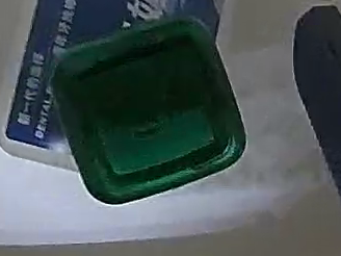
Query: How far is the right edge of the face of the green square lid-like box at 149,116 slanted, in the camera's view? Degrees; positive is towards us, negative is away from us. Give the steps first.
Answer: Normal (right, down, forward): x=0.07, y=0.12, z=-0.99
Result: -2
